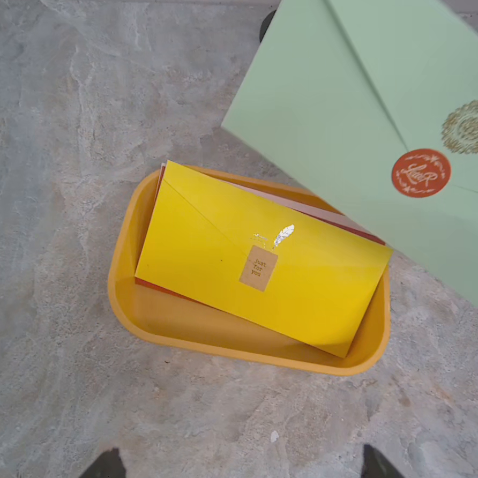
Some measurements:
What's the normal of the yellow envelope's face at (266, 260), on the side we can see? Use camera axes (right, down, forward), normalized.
x=-0.07, y=0.19, z=-0.98
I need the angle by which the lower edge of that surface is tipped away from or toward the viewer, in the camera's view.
away from the viewer by 14°
